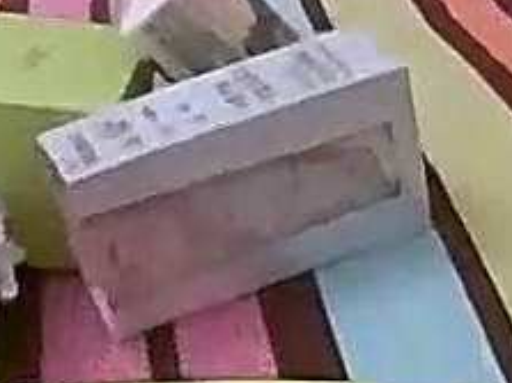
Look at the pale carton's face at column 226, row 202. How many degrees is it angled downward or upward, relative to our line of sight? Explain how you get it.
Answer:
Normal (right, down, forward): x=0.35, y=0.38, z=-0.85
Result: down by 24°
